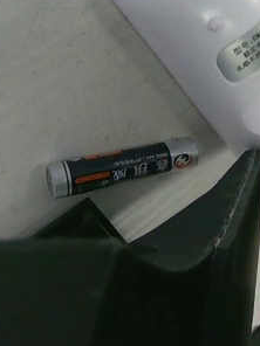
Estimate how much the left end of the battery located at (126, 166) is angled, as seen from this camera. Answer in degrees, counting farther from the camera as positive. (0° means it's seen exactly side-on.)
-18

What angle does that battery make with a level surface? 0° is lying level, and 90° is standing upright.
1°

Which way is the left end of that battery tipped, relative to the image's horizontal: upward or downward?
Down

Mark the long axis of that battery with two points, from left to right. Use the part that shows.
(46, 183) and (198, 150)

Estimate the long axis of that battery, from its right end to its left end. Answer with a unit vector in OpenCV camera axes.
[-0.93, 0.20, -0.31]

